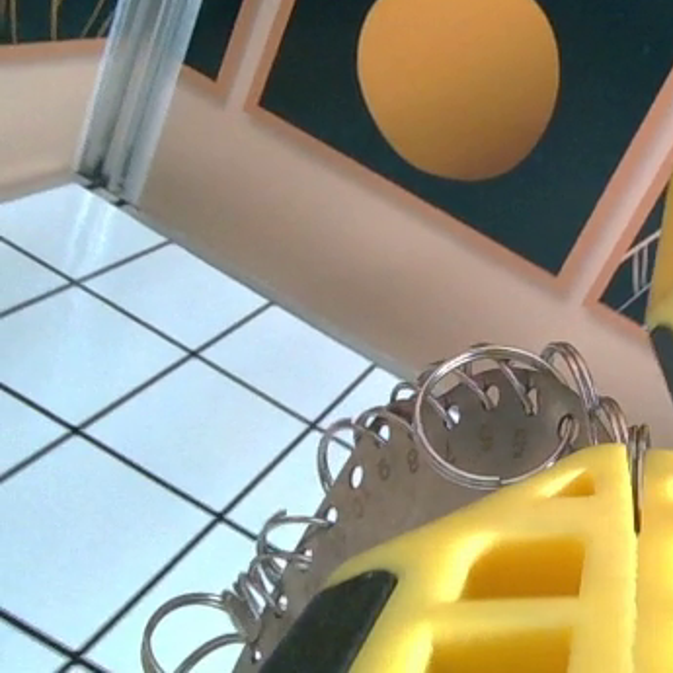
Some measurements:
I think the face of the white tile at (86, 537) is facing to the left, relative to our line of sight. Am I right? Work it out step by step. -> Normal (right, down, forward): [0.31, -0.74, -0.59]
Result: no
